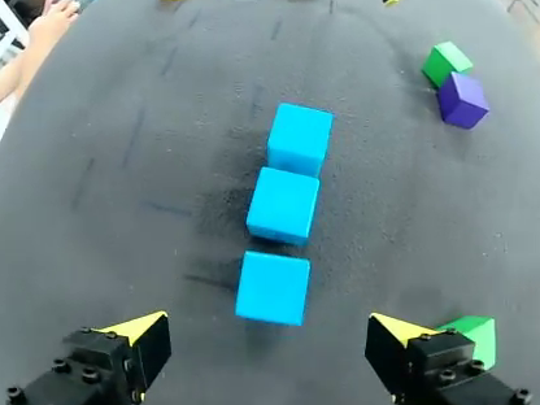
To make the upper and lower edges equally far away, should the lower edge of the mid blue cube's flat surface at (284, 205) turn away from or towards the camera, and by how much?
Turn it away from the camera by 16°
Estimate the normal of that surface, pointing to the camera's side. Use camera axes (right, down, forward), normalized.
x=-0.01, y=-0.29, z=-0.96
